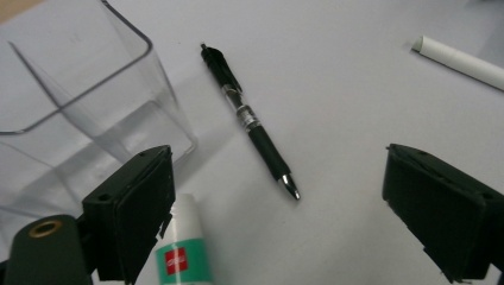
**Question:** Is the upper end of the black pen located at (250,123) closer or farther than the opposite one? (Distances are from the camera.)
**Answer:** Farther.

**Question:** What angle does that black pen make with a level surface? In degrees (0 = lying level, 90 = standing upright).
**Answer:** 0°.

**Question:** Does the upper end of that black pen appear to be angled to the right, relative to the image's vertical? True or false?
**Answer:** False.

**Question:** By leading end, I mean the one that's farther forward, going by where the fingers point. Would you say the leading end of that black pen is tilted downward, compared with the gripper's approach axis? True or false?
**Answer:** False.

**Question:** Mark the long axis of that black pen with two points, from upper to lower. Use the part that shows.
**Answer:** (203,43) and (295,200)

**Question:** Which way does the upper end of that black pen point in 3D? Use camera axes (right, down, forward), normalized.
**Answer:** (-0.44, -0.79, 0.43)

